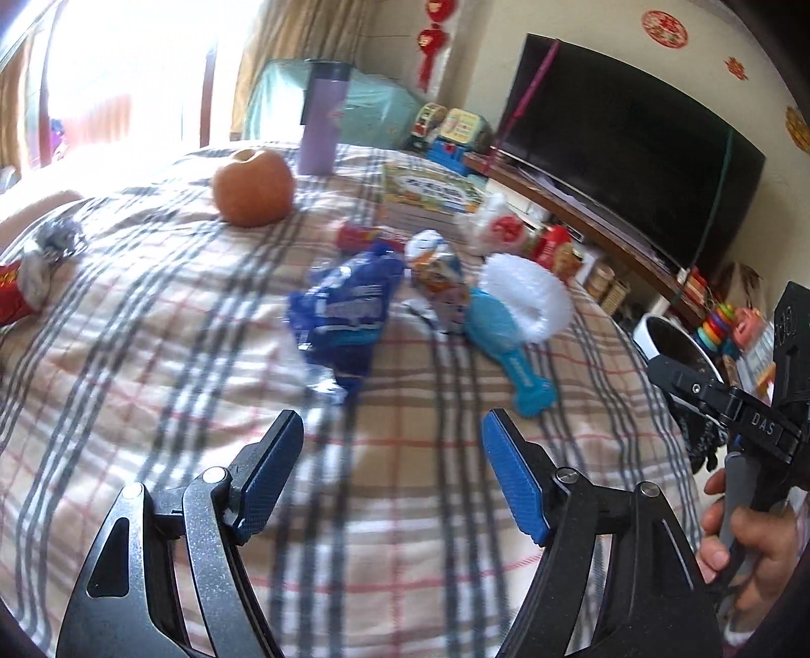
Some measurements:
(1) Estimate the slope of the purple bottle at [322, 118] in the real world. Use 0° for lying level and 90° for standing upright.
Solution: 87°
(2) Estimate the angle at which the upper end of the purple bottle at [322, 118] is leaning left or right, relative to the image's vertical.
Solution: 7° right
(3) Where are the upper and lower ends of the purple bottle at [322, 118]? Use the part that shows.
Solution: [330, 61] and [317, 176]
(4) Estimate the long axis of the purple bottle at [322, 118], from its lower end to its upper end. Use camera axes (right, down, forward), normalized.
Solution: x=0.20, y=-0.70, z=-0.68
